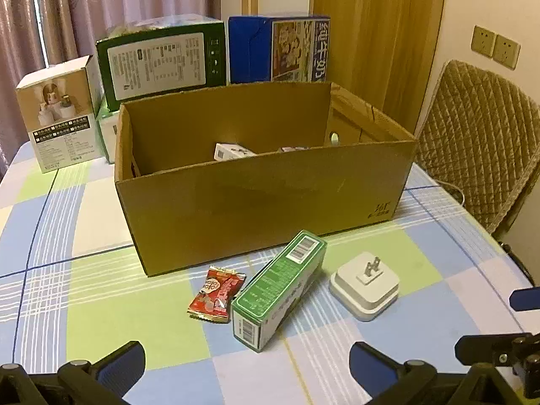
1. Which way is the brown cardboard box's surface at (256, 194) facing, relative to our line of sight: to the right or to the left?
right
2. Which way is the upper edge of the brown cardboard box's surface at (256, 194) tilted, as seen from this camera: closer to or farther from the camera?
closer
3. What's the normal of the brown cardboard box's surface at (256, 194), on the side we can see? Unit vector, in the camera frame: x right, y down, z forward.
x=0.36, y=0.60, z=-0.71
